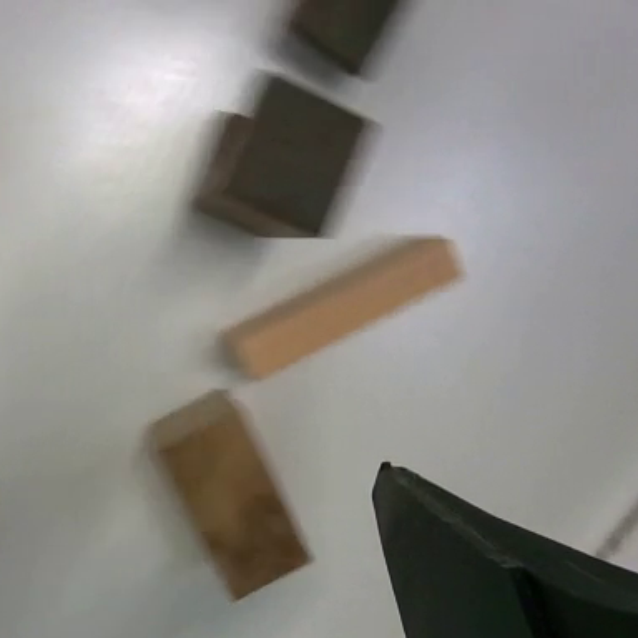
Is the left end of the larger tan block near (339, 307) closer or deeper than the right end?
Closer.
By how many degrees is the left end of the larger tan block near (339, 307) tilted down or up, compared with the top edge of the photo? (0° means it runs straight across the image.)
28 degrees down.
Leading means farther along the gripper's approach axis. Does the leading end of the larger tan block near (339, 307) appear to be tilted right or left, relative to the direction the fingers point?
Right.
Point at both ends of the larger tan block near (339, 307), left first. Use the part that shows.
(235, 362) and (453, 248)
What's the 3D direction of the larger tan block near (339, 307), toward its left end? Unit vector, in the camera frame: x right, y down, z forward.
x=-0.86, y=0.45, z=-0.25
